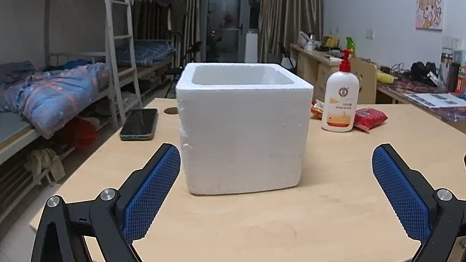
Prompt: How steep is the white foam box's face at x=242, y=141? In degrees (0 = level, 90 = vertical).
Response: 89°

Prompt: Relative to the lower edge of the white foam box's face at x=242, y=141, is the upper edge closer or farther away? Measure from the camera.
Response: closer

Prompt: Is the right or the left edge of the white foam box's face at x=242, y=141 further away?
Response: right

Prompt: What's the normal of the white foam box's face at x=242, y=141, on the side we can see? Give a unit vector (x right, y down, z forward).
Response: [0.11, 0.44, -0.89]

